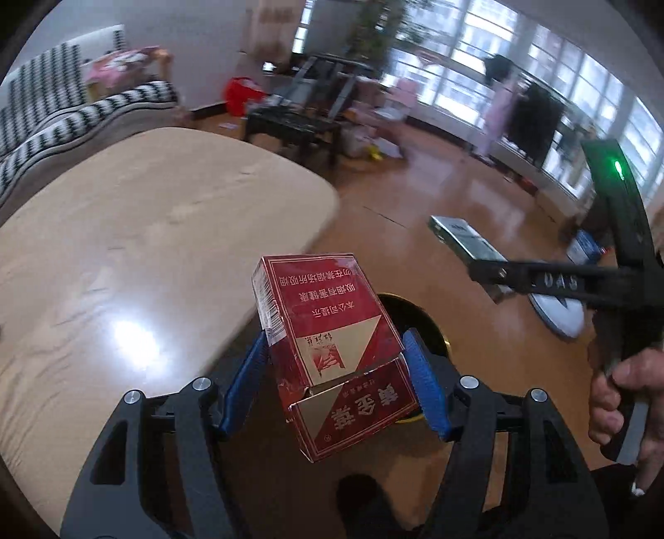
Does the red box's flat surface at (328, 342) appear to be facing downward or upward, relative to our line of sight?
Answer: up
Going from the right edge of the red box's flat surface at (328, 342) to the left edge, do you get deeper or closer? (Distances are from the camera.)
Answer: closer
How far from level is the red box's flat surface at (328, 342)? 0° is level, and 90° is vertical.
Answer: 11°
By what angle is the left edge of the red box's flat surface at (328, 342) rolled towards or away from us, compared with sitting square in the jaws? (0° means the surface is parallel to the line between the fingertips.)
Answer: towards by 21°
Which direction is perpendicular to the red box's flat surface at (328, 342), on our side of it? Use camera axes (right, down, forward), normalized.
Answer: x=0.36, y=-0.54, z=-0.76
